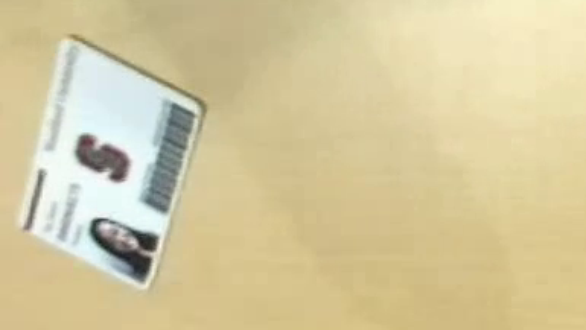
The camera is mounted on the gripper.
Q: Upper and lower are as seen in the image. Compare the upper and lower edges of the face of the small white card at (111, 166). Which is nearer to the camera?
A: The upper edge
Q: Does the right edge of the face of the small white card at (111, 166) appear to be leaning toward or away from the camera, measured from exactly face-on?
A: Toward the camera
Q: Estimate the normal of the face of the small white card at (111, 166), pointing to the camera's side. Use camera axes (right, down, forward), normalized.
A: (-0.59, 0.36, -0.72)
